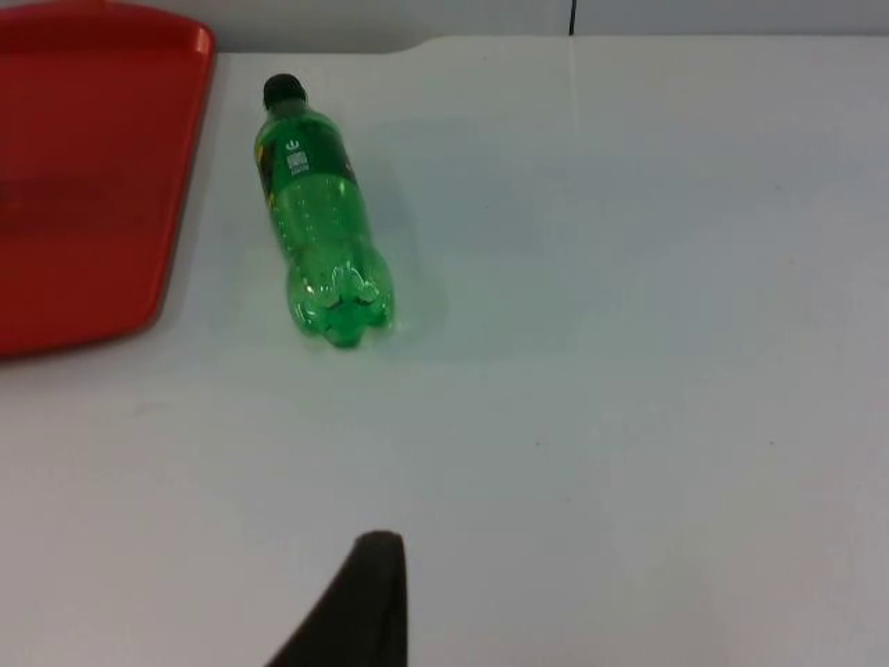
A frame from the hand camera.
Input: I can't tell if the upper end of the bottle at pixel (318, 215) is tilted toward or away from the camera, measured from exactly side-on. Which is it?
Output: away
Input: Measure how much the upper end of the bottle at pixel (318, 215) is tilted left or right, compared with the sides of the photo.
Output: left by 15 degrees
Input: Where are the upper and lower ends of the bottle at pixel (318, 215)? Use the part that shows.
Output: (280, 74) and (352, 346)
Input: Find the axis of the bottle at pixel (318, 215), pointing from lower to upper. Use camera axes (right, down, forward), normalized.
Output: (-0.27, -0.81, 0.52)
